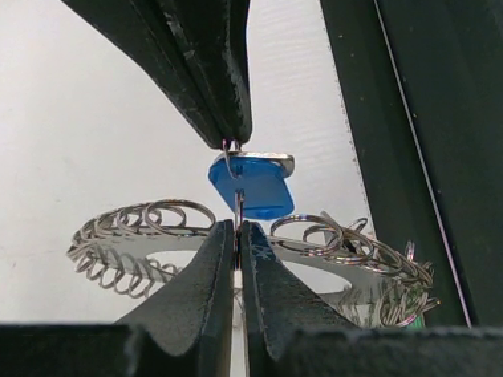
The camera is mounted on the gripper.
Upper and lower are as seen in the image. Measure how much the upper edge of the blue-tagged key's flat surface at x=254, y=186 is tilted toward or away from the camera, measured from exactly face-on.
59 deg toward the camera
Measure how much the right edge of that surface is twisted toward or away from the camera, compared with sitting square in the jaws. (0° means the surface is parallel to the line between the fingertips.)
4 deg away from the camera
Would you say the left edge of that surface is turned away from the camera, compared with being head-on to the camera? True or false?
false
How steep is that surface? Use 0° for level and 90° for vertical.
81 deg
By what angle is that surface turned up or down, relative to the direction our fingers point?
7 deg down
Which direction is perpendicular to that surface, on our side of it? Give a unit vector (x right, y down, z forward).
(0.08, 0.86, -0.50)
